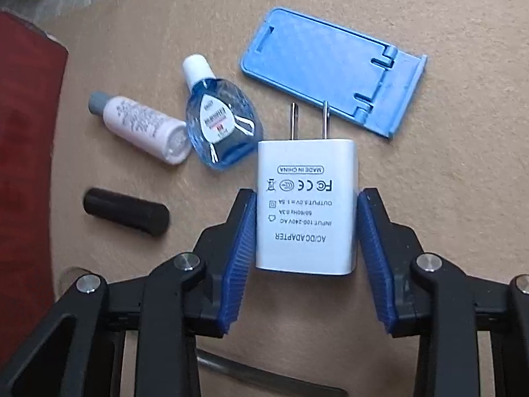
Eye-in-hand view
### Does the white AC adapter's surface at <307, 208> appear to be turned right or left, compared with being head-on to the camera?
left

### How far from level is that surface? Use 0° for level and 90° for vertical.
3°

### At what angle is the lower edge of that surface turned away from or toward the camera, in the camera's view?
1° away

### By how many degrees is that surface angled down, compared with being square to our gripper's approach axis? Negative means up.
-30

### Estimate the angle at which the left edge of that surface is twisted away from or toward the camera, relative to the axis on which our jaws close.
12° away

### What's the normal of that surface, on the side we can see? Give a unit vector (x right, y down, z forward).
(-0.33, -0.01, -0.94)

